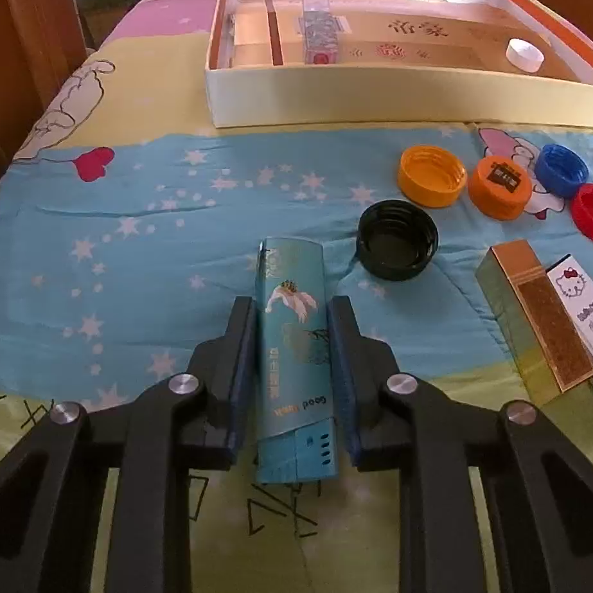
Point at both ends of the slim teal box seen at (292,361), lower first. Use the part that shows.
(296,482) and (288,237)

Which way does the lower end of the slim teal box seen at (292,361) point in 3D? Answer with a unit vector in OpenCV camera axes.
[0.04, 0.91, -0.40]

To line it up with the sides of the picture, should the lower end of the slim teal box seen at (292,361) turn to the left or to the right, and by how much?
Turn it 2 degrees left.

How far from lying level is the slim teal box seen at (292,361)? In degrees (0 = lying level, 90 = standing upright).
4 degrees.

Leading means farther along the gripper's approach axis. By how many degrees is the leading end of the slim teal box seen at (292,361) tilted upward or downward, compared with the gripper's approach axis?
38 degrees up.

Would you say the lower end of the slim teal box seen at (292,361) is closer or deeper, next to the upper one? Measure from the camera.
Closer.

